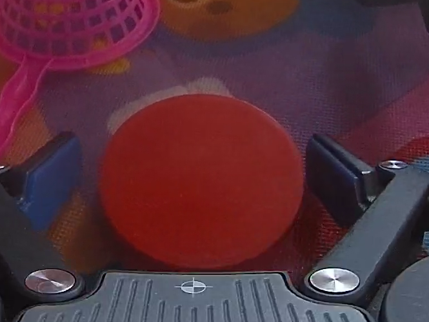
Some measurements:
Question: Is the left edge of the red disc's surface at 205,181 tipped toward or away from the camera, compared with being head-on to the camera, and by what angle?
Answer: Toward by 1°

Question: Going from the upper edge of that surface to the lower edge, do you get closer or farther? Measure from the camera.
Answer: Closer

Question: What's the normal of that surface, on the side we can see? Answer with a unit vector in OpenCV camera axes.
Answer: [0.03, -0.45, -0.89]

